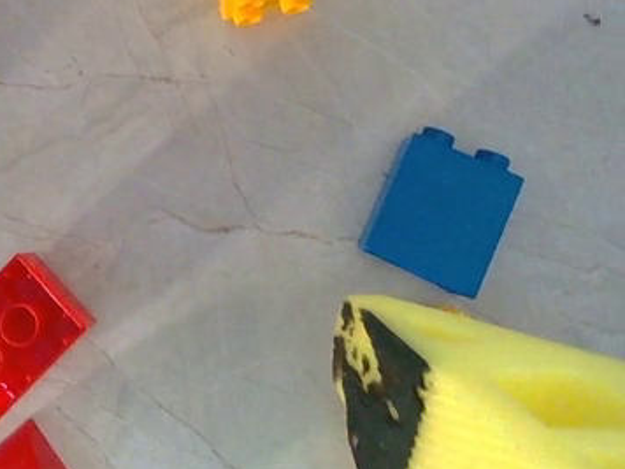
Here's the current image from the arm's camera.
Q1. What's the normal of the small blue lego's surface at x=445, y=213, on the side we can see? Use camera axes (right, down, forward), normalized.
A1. [0.10, -0.01, -0.99]

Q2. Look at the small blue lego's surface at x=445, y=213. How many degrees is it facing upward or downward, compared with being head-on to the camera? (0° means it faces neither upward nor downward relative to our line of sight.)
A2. 3° up

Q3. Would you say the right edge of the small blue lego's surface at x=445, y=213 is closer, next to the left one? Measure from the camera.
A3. No

